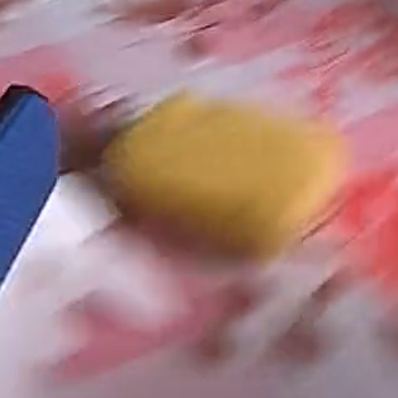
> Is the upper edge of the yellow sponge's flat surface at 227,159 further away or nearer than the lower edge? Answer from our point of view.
further away
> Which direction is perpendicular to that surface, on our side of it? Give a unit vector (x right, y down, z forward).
[-0.08, -0.64, -0.76]
